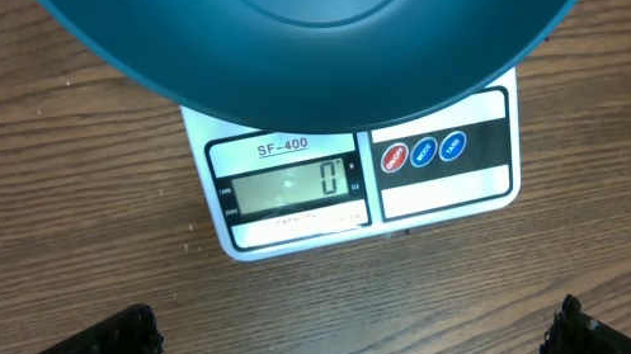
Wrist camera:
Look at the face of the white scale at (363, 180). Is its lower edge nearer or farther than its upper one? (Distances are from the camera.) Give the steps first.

Normal (right, down, forward): (0.02, 0.28, -0.96)
Result: farther

